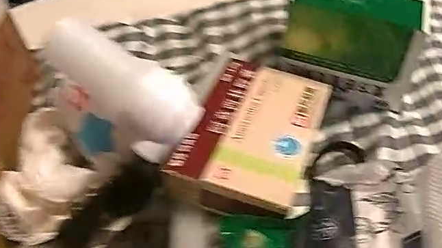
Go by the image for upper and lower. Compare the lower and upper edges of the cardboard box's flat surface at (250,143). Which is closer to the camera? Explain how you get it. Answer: Normal (right, down, forward): x=-0.01, y=-0.70, z=-0.72
Result: The lower edge.
